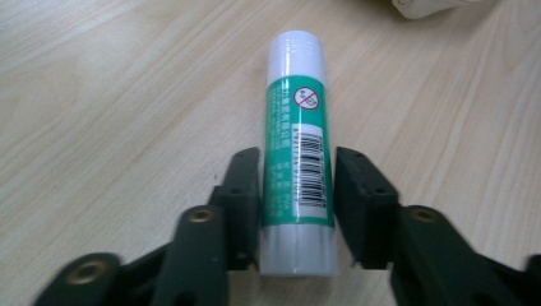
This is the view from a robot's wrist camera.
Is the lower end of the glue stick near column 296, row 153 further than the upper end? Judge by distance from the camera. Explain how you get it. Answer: Ends: lower column 296, row 276; upper column 294, row 31
Axis, upper to lower (right, down, forward): x=-0.03, y=0.92, z=-0.38
Result: no
